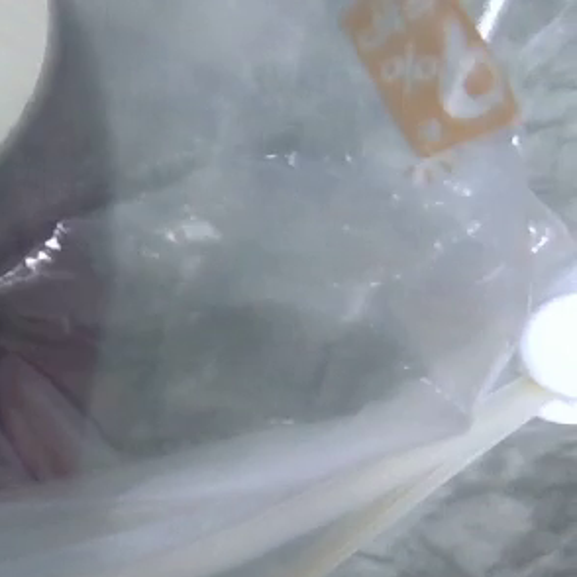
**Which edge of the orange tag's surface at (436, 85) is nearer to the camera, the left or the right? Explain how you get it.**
Normal (right, down, forward): [0.42, 0.10, -0.90]
Result: The left edge.

